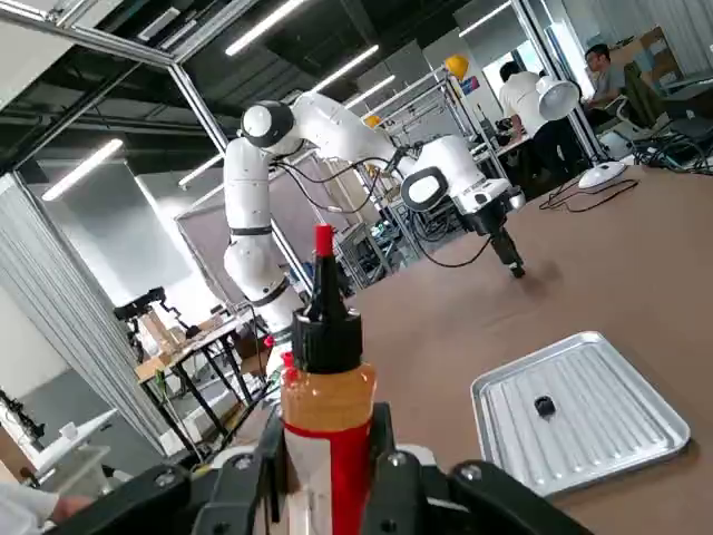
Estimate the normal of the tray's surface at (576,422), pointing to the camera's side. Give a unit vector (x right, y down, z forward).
[-0.52, -0.85, -0.13]
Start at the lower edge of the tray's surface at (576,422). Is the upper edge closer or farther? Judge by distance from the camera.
Farther.
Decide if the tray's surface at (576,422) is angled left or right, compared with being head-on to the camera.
Left.
